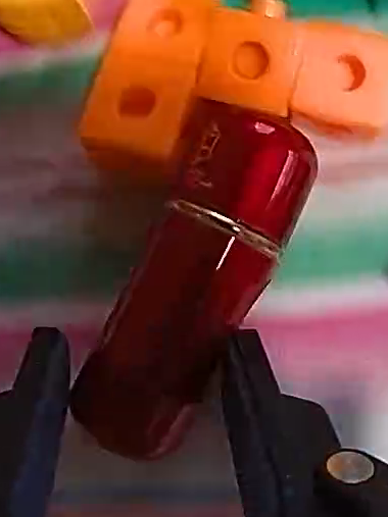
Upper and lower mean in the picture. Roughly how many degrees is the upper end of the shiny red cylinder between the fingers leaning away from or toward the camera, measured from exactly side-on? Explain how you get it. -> Ends: upper (272, 114); lower (109, 450)
Axis, lower to upper (right, down, forward): [0.43, -0.90, -0.10]
Result: 9 degrees toward the camera
